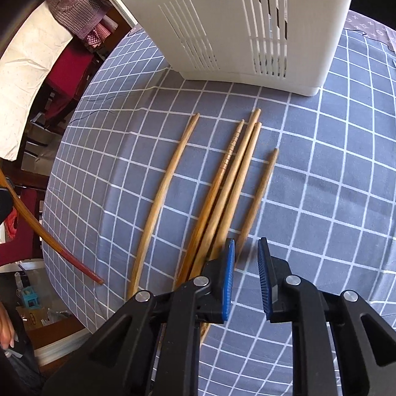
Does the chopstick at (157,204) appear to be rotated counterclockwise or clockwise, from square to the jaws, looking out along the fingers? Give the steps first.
Ends: upper (198,113); lower (130,300)
Axis, lower to upper (right, down, forward): [0.38, -0.92, -0.07]
Fingers: [0.23, -0.25, 0.94]
Result: Clockwise.
